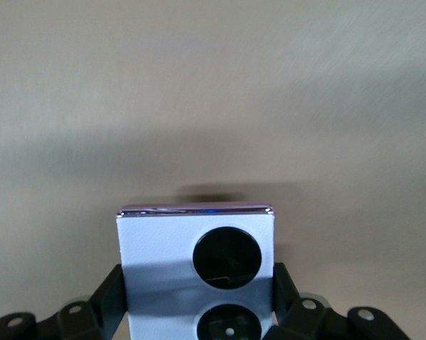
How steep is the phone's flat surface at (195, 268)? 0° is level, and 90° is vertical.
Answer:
3 degrees
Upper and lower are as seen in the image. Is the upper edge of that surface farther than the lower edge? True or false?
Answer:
False
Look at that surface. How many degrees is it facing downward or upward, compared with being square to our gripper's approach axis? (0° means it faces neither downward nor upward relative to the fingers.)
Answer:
Downward by 3 degrees
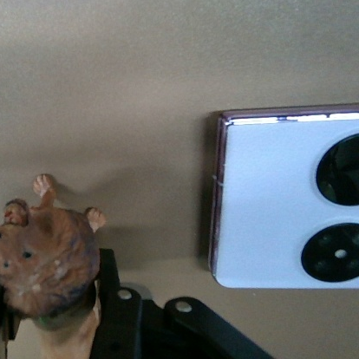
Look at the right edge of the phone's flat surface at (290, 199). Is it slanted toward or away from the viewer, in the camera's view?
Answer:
Away from the viewer
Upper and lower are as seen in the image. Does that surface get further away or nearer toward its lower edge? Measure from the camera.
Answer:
Further away
